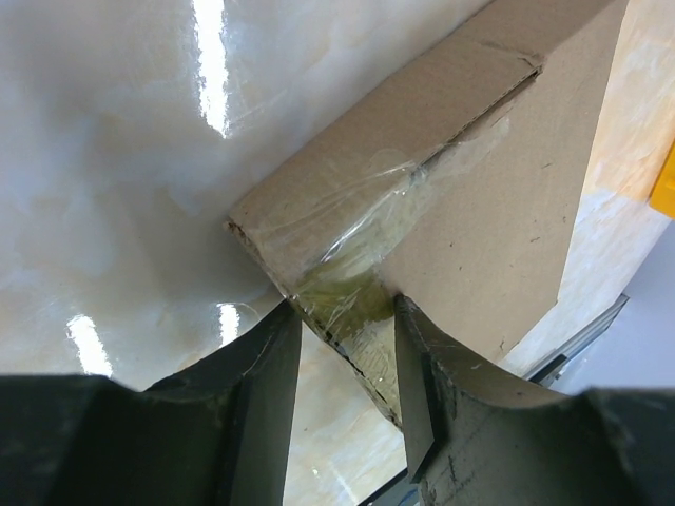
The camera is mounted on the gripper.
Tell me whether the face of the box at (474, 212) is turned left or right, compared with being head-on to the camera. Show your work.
Normal (right, down, forward): (0.60, 0.51, -0.62)
Result: Right.

